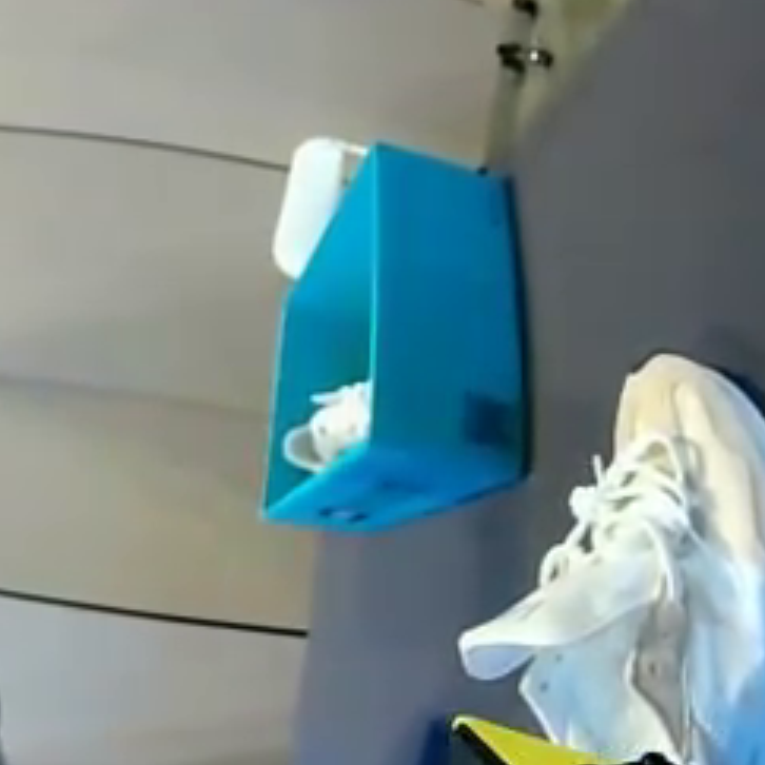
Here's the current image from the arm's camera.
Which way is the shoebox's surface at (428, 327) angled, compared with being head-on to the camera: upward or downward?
up
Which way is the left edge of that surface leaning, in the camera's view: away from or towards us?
towards
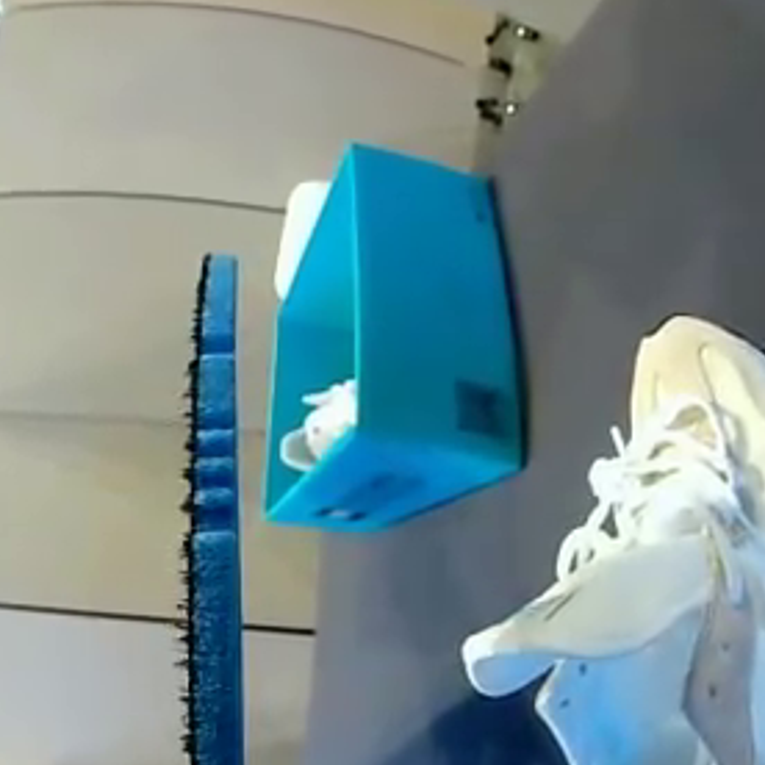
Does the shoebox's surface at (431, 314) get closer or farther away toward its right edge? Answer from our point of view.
farther away
